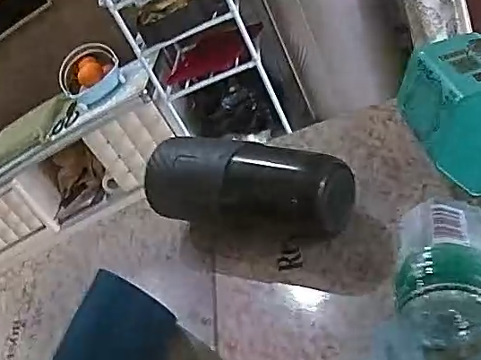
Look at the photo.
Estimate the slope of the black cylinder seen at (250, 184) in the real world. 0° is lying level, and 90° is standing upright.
7°
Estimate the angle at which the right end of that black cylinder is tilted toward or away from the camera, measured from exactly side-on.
toward the camera by 35°
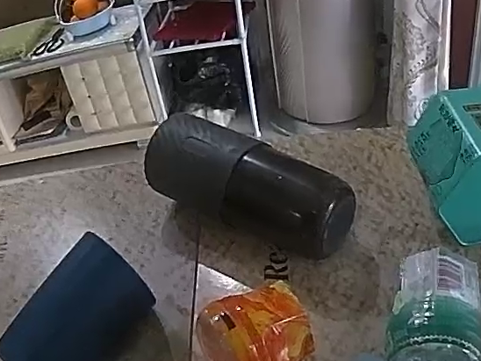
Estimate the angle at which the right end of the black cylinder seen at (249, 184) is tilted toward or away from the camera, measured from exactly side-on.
toward the camera by 28°
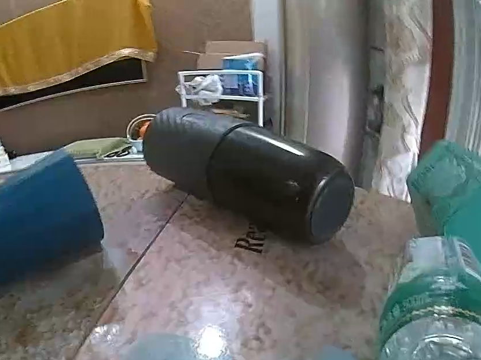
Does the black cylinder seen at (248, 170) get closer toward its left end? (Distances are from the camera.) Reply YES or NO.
NO
